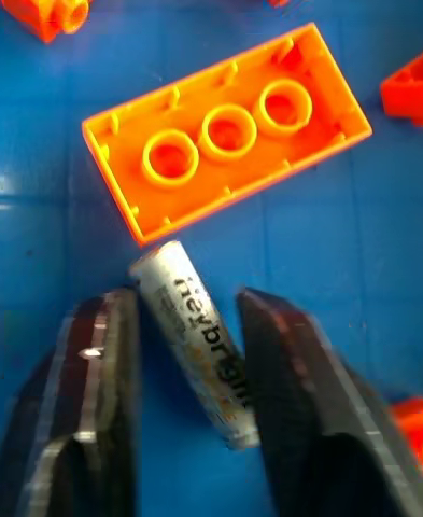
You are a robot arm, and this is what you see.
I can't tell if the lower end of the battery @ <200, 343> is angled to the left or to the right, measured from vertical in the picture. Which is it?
Right

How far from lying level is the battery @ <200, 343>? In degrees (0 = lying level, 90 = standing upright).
3°

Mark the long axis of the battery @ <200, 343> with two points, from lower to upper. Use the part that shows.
<249, 448> and <155, 249>

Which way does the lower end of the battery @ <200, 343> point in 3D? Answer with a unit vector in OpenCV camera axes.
(0.42, 0.90, 0.07)

